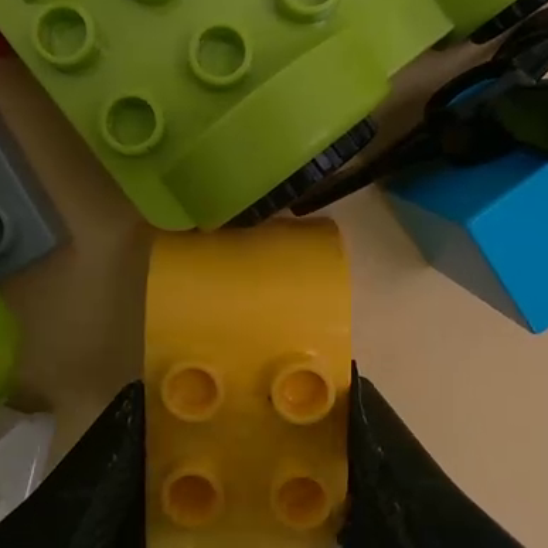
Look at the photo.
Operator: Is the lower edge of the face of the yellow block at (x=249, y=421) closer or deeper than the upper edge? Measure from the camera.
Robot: Deeper.
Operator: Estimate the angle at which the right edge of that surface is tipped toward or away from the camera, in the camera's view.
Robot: Away by 1°.
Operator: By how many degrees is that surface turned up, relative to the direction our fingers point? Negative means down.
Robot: 26
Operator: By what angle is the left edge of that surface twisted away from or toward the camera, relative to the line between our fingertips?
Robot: Away by 1°.
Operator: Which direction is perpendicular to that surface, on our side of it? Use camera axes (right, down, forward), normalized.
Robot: (0.06, 0.11, -0.99)
